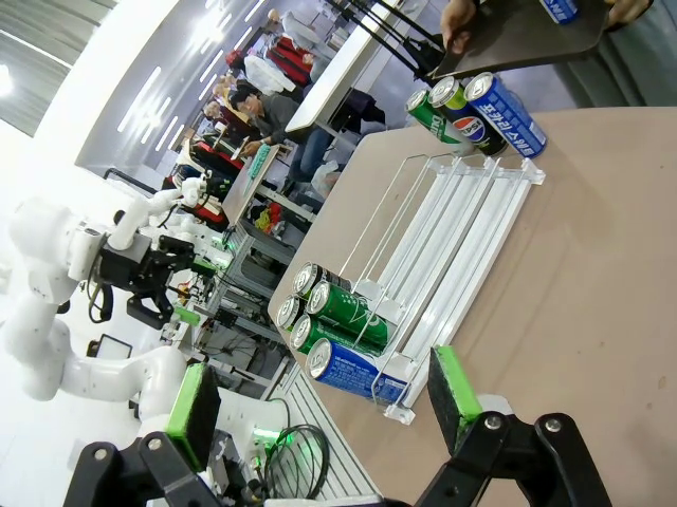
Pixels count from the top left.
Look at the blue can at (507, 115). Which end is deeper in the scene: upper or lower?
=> lower
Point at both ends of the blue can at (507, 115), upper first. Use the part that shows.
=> (472, 79) and (540, 153)
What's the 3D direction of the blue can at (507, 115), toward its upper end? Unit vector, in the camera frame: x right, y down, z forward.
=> [-0.78, -0.51, -0.35]
